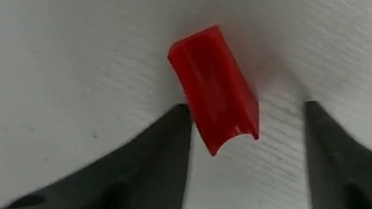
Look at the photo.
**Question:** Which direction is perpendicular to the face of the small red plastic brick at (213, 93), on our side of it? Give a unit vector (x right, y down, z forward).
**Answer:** (-0.17, 0.29, -0.94)

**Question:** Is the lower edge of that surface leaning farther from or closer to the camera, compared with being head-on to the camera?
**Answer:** Farther from the camera.

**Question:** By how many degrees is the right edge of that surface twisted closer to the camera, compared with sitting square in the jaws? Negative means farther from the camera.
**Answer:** 0

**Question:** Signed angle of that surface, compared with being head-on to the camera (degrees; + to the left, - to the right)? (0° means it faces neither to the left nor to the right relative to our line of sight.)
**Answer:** 7

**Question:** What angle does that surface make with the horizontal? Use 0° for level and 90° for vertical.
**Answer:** 13 degrees.

